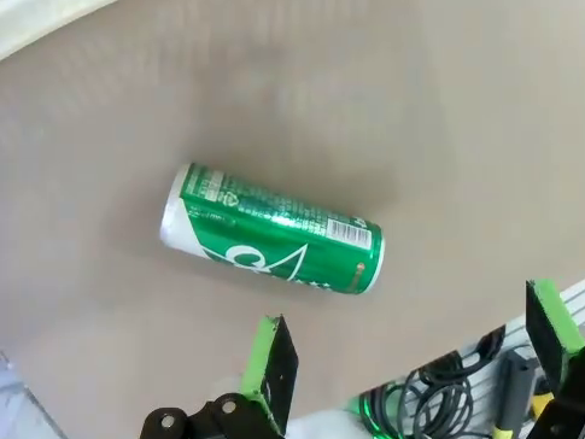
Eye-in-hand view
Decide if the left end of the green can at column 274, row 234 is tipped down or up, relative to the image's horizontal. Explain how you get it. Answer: Ends: left column 169, row 196; right column 380, row 267
Result: Up.
